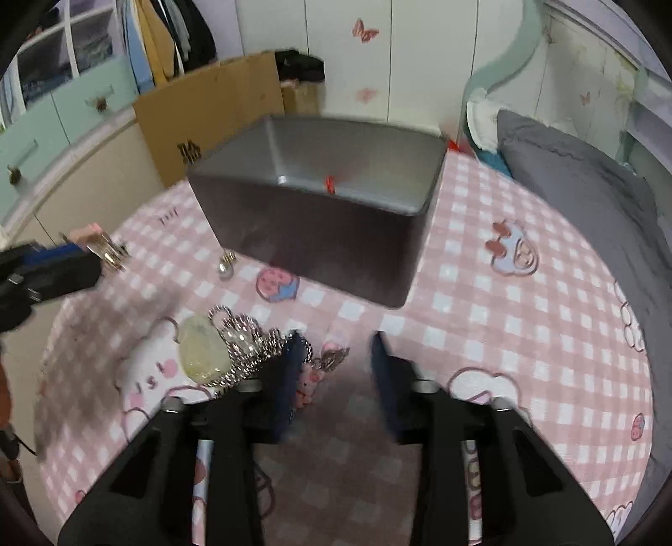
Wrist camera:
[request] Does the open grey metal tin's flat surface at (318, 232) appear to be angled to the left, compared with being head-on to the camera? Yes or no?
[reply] Yes
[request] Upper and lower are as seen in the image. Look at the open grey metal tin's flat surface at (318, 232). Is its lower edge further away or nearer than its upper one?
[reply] Further away
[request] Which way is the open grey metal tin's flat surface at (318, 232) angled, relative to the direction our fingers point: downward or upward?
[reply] Down
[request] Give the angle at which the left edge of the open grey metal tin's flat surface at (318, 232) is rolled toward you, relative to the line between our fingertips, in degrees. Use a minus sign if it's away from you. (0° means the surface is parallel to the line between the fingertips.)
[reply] -25
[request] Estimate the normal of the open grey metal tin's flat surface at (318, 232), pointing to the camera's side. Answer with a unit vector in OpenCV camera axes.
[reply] [-0.42, 0.73, -0.54]
